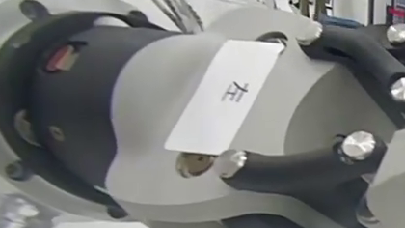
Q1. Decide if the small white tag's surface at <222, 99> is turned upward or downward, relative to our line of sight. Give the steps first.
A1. Normal (right, down, forward): [-0.62, -0.55, -0.56]
Result: Up.

